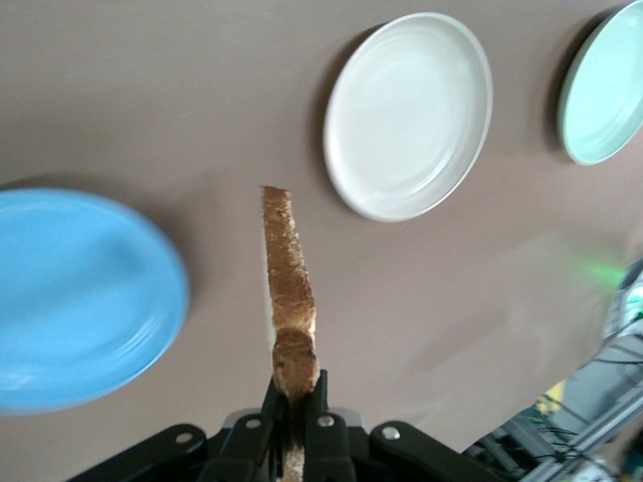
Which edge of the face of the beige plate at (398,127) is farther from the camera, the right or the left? The right edge
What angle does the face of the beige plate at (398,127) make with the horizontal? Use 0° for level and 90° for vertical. 4 degrees
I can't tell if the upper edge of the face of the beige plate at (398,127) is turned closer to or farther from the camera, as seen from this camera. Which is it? Closer to the camera
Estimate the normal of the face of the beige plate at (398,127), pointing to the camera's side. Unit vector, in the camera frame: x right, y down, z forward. x=0.45, y=0.35, z=-0.82
